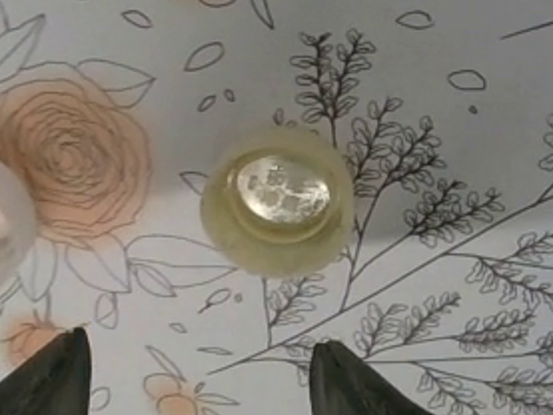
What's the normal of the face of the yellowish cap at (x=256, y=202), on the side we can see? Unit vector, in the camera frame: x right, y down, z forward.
x=-0.15, y=0.15, z=-0.98
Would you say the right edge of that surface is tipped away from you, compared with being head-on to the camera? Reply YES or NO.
NO
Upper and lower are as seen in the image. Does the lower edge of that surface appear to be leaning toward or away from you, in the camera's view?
Away from me.
